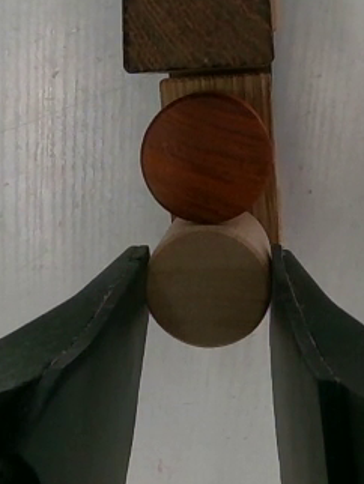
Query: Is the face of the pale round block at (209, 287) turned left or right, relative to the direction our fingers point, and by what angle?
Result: 1° right
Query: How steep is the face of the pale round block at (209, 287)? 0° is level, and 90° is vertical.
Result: 1°
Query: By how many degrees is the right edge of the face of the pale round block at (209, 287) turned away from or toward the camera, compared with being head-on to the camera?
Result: 2° toward
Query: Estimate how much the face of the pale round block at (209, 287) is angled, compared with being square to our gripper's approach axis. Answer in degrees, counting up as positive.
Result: 40
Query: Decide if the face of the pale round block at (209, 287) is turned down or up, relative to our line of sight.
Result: down
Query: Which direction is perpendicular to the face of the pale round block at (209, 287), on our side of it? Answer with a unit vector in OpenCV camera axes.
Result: x=-0.08, y=0.26, z=-0.96
